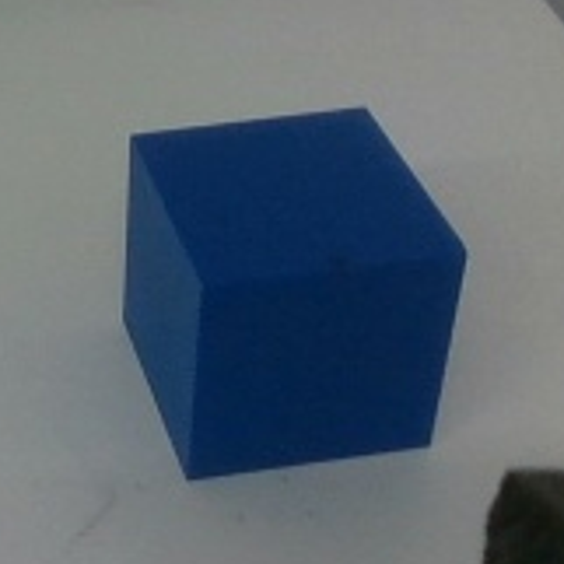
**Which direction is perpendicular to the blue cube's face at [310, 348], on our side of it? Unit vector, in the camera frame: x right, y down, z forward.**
x=0.30, y=0.65, z=-0.70

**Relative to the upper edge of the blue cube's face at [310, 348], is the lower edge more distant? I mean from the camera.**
yes

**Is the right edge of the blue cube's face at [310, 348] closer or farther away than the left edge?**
farther away

